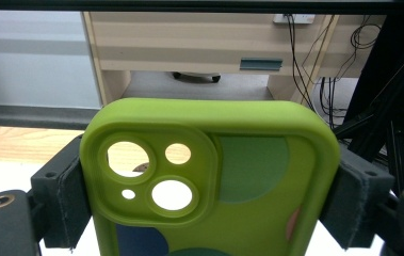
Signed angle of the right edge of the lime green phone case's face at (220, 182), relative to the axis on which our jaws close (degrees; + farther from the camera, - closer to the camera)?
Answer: -1
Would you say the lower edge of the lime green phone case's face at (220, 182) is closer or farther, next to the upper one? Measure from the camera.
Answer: Farther
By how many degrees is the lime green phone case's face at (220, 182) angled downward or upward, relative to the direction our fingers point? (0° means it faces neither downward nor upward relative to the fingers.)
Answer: Down by 7 deg
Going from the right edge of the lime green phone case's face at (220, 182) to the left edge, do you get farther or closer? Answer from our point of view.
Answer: Closer
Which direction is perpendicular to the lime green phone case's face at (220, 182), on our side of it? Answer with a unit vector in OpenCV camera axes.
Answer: (0.08, 0.41, -0.91)
